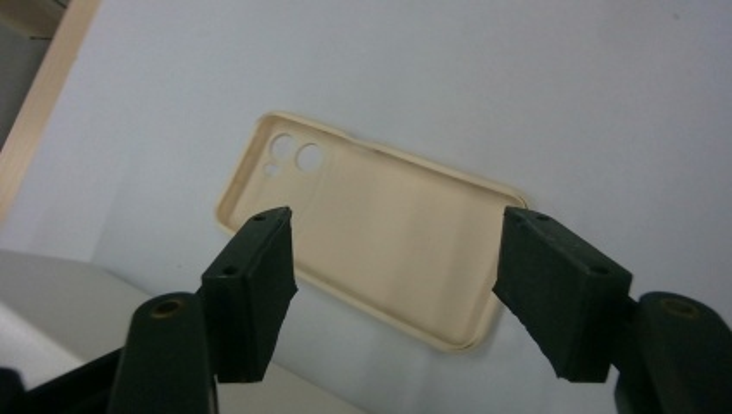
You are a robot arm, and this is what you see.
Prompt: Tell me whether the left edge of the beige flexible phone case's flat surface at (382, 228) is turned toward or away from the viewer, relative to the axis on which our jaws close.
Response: Away.

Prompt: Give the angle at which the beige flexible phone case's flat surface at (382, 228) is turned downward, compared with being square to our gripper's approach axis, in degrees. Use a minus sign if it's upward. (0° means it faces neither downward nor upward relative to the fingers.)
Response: -33

